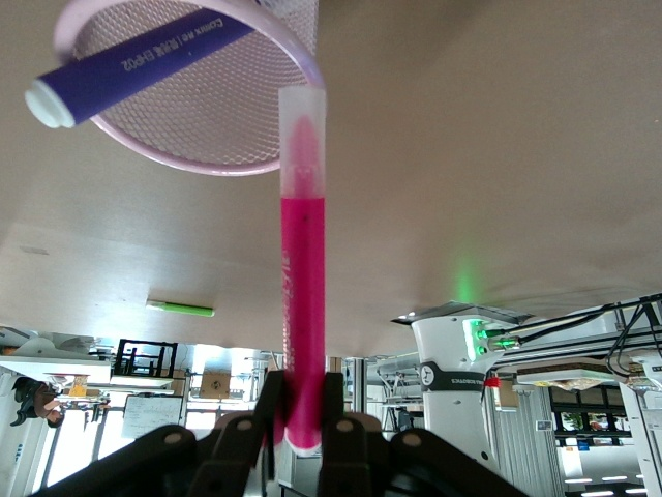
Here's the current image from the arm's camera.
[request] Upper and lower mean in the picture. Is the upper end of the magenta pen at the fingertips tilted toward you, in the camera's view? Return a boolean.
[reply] True
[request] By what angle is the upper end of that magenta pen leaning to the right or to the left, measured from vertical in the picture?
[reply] Left by 1 degree
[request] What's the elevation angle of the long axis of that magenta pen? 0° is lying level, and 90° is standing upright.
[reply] 57 degrees
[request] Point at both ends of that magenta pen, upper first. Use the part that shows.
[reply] <301, 77> and <306, 452>
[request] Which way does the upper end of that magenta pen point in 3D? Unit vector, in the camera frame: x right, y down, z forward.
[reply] [0.00, -0.98, -0.18]
